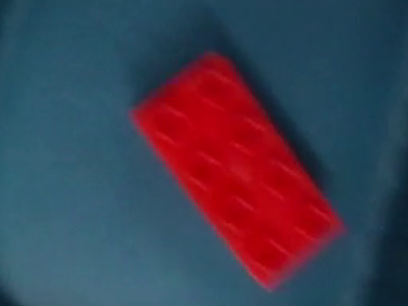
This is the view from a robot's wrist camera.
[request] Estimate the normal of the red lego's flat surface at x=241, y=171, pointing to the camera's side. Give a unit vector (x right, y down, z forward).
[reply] (0.08, 0.06, -1.00)
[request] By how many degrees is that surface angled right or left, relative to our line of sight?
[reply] 8° right
